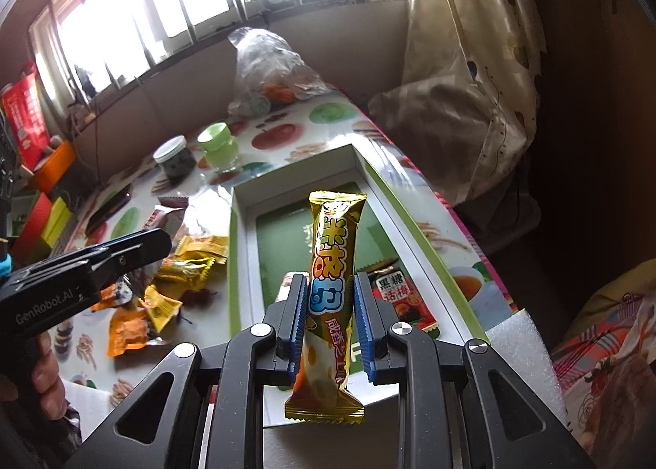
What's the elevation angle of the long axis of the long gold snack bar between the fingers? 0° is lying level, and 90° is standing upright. 7 degrees
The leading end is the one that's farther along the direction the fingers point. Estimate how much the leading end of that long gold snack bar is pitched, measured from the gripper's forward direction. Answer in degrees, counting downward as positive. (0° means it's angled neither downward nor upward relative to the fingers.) -40
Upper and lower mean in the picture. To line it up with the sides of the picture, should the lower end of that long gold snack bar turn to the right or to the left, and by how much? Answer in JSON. {"turn": "right", "degrees": 5}
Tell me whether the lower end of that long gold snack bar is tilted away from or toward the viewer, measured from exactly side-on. toward
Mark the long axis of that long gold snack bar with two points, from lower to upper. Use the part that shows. [318, 421] and [339, 192]
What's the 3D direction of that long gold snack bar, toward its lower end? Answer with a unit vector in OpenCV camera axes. (-0.09, 0.85, -0.51)
